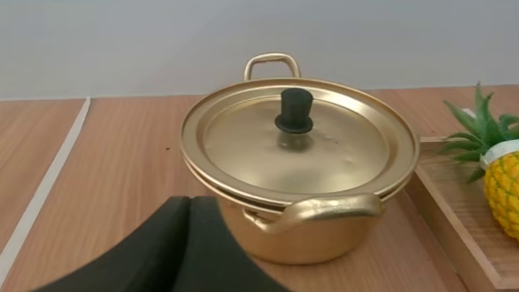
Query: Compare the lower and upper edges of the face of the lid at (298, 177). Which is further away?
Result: the upper edge
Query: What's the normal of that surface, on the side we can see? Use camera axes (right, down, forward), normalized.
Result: x=0.01, y=-0.84, z=-0.55
